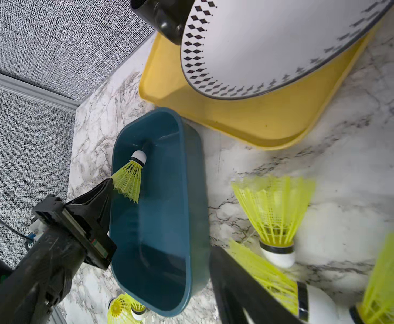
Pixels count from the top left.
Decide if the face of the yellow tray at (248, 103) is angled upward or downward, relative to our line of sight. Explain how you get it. Normal (right, down, forward): [-0.55, -0.15, -0.82]
Result: up
